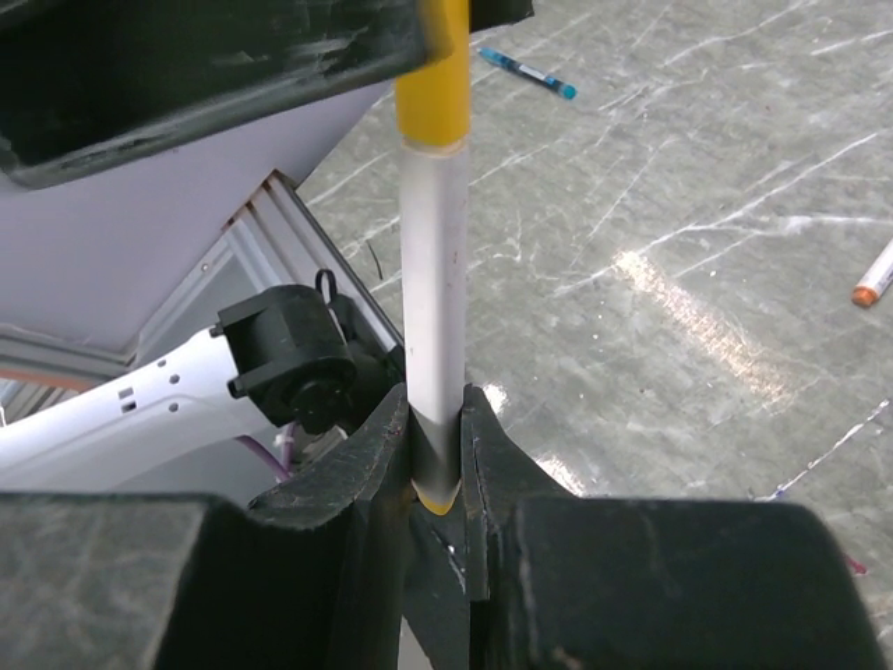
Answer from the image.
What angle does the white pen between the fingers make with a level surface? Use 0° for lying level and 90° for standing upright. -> 43 degrees
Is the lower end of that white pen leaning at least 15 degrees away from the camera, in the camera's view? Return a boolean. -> true
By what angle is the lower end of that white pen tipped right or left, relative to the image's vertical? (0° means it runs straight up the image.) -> right by 1 degree
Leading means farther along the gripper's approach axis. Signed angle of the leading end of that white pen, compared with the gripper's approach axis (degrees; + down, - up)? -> -72
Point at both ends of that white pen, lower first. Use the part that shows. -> (439, 513) and (431, 0)
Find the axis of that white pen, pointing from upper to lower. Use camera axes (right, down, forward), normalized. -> x=0.00, y=0.84, z=0.54
